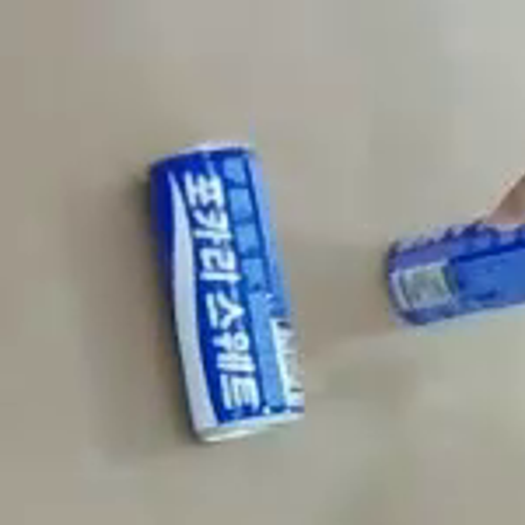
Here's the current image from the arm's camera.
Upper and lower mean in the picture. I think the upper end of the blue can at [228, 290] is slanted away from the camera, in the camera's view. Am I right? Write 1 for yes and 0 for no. 1
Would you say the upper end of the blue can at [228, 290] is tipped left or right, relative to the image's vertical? Left
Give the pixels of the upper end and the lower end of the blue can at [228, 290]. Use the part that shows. [204, 147] and [251, 434]
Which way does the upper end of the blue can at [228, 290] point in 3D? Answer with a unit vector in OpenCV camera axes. [-0.15, -0.97, 0.20]
